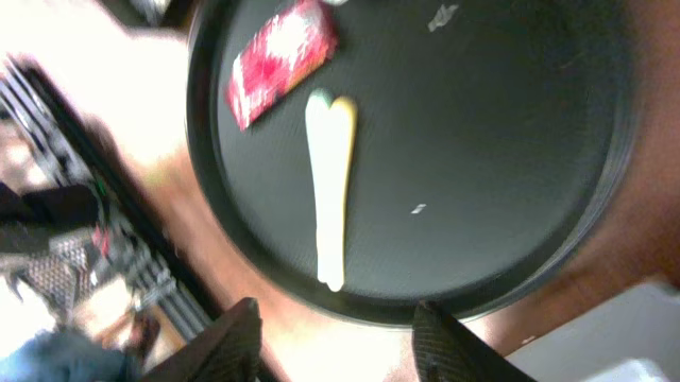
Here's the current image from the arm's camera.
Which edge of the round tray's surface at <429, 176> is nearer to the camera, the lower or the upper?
The upper edge
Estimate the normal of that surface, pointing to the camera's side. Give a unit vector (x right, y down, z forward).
(-0.35, 0.21, -0.91)
